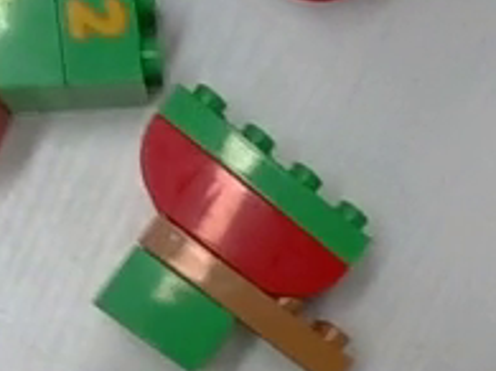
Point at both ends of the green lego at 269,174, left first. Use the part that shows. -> 170,93 and 364,251
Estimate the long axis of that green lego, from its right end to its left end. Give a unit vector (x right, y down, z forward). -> [-0.78, -0.62, 0.04]
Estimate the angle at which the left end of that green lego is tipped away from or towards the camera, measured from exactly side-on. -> 2 degrees away
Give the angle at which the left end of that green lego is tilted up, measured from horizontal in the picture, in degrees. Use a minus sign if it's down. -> 39
